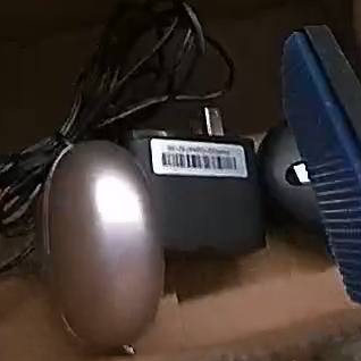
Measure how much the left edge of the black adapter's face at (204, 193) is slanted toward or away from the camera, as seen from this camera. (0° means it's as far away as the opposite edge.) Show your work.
Normal (right, down, forward): (0.53, -0.12, -0.84)
Result: Toward by 34 deg.
